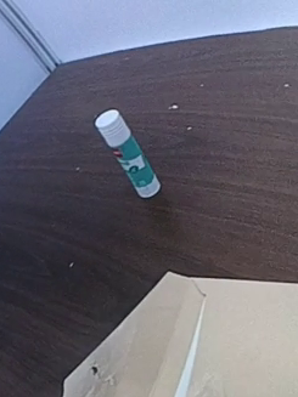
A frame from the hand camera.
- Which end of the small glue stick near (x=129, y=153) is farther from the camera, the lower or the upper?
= The lower end
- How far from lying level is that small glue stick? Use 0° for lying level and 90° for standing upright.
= 90°
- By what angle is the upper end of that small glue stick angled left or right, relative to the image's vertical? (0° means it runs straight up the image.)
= 31° left
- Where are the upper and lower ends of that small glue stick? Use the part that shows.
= (x=103, y=112) and (x=153, y=195)
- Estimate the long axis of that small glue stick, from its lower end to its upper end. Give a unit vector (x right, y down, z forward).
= (-0.39, -0.69, -0.61)
